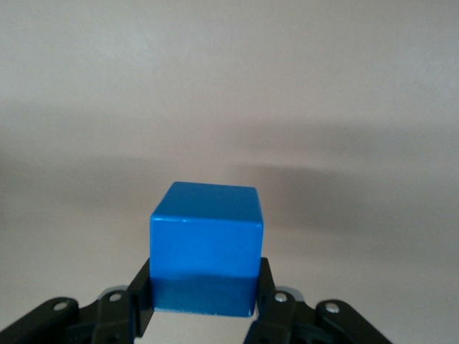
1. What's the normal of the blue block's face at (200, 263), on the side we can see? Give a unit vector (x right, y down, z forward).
(-0.05, 0.17, -0.98)
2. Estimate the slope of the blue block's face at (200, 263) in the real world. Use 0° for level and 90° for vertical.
7 deg.
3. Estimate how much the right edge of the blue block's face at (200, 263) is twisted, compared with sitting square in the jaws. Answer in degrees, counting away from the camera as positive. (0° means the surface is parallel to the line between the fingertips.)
-4
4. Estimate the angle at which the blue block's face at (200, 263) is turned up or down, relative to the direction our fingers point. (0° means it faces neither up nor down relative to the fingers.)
3 deg down.
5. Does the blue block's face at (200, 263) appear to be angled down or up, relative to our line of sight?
Down.
